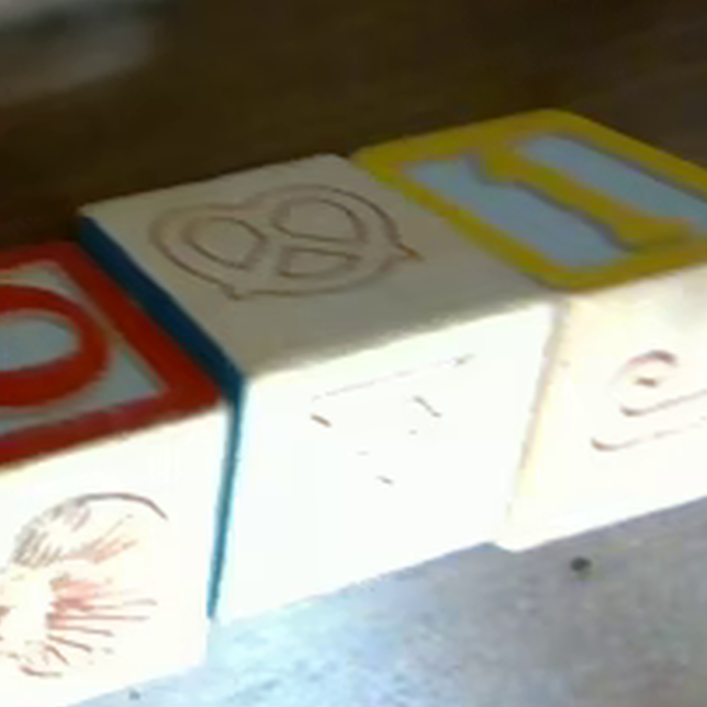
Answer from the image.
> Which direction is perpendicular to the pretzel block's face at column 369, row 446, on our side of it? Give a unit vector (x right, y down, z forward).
x=0.61, y=0.48, z=-0.63
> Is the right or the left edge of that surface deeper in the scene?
right
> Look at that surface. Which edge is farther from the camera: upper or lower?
lower
